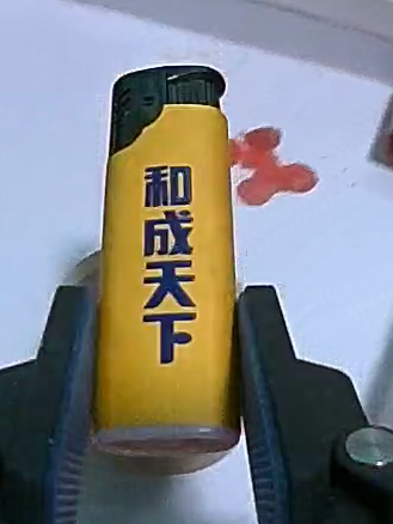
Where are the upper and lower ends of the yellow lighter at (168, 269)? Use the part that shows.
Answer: (166, 66) and (168, 472)
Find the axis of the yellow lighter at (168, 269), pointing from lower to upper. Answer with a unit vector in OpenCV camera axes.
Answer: [-0.03, -0.86, 0.51]
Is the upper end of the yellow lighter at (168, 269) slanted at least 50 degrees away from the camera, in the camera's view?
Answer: no
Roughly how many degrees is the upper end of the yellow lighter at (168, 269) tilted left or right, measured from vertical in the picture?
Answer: 0 degrees
